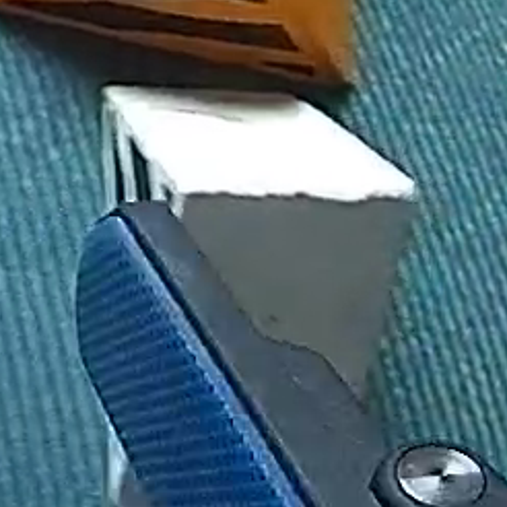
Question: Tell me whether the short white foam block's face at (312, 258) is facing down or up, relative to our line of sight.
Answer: down

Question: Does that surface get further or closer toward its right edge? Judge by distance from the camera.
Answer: further

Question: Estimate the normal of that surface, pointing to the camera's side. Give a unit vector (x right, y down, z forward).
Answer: x=0.30, y=0.46, z=-0.84

